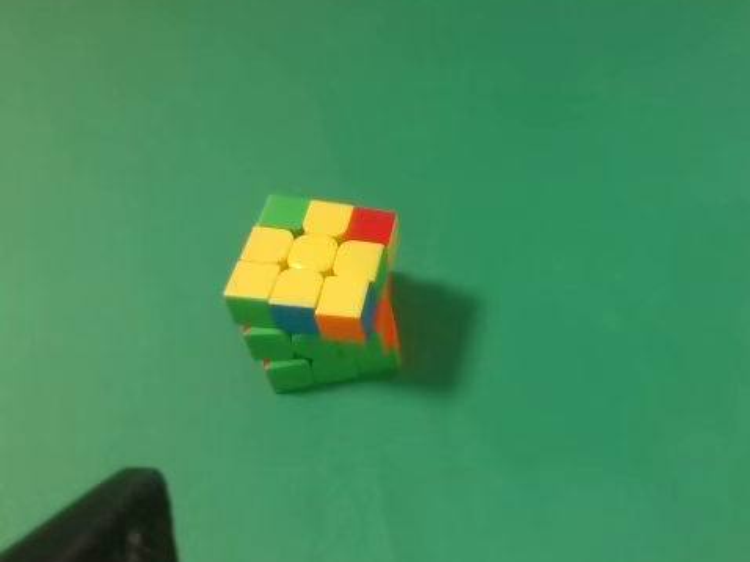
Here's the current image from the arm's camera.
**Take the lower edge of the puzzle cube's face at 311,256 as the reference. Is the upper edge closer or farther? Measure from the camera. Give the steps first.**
Normal (right, down, forward): (-0.09, -0.62, -0.78)
Result: farther

